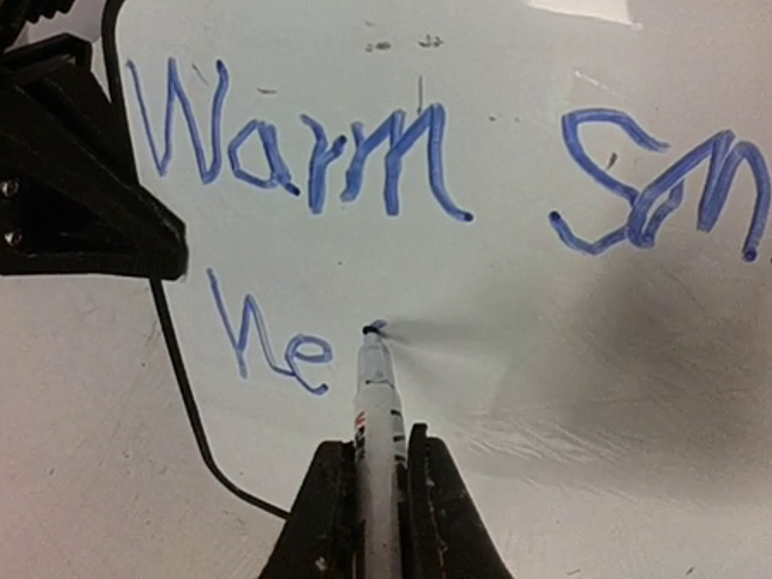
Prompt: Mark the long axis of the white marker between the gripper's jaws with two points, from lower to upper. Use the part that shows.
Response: 383,578 and 374,322

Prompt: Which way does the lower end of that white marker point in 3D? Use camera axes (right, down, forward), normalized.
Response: x=0.03, y=0.34, z=-0.94

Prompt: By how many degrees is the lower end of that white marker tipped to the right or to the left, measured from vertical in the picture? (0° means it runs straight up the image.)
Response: Right by 2°

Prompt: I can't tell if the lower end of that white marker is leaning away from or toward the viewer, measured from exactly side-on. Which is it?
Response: Toward

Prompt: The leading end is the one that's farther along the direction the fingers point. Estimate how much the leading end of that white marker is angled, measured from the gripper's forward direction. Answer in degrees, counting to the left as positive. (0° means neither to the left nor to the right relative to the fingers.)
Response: 1

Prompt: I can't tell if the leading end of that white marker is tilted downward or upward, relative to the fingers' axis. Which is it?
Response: Down

